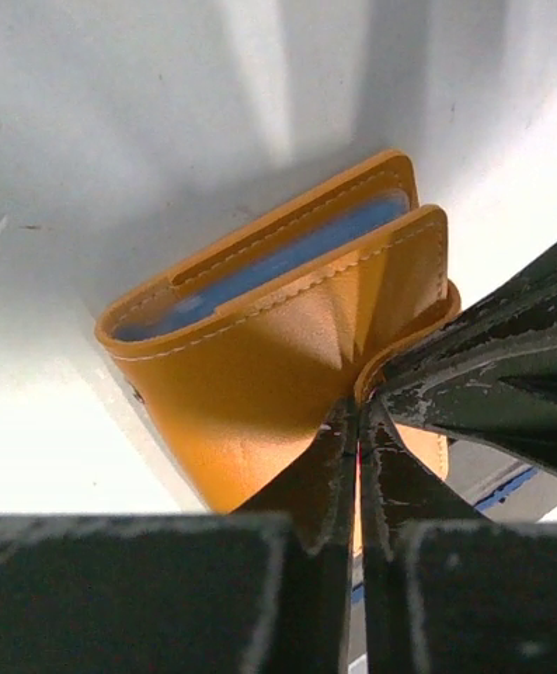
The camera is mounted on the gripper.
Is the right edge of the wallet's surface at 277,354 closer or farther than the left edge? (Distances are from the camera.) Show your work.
Normal (right, down, forward): [0.40, 0.52, -0.75]
Result: farther
